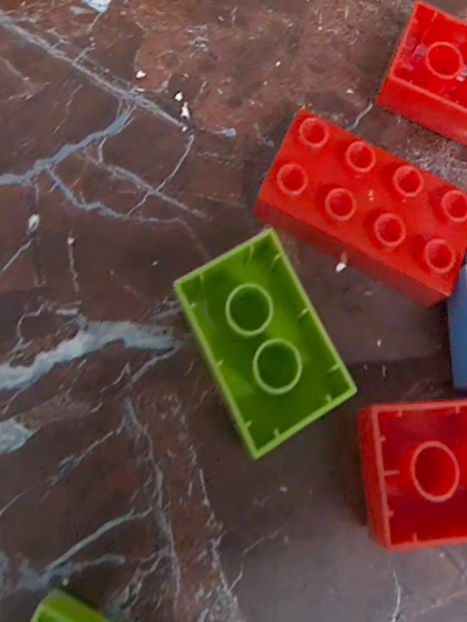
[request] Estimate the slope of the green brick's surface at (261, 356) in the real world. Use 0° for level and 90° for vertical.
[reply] 2 degrees
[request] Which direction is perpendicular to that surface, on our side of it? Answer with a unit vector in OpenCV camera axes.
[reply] x=0.07, y=-0.18, z=-0.98
